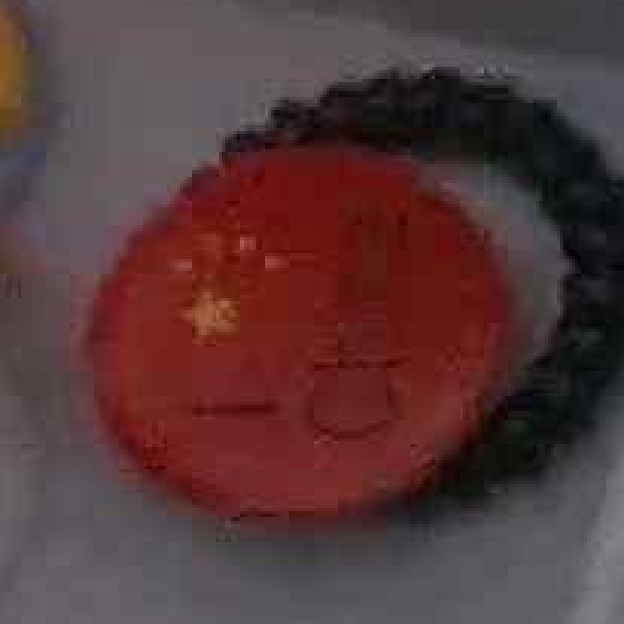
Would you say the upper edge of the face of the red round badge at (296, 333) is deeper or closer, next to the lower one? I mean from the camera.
Deeper.
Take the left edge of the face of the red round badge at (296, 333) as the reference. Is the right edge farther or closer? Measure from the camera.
Closer.
